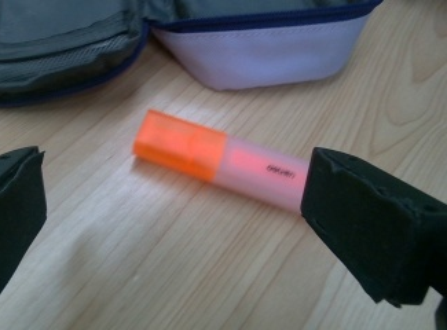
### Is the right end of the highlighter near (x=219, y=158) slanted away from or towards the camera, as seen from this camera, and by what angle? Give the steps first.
Ends: right (x=308, y=191); left (x=138, y=129)
Axis, left to right (right, down, forward): [0.93, 0.35, 0.11]
Result: away from the camera by 6 deg

